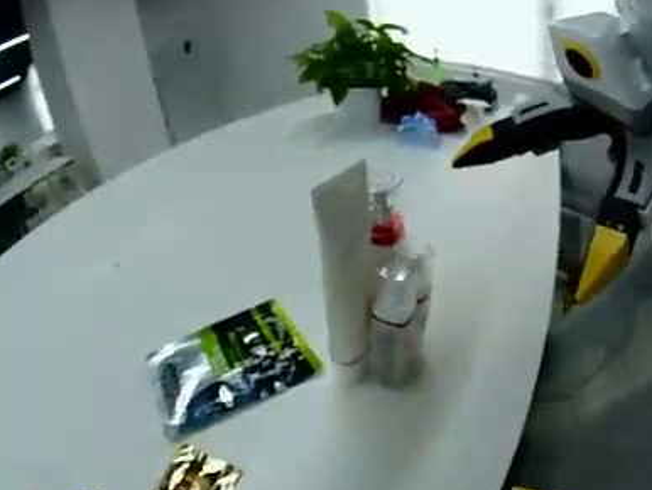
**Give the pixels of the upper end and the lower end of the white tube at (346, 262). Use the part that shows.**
(342, 161) and (348, 364)

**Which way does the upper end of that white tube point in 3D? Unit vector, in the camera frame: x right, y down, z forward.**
(-0.06, -0.88, -0.48)

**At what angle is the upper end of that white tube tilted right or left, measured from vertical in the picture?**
left by 2 degrees

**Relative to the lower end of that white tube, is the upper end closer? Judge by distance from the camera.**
yes

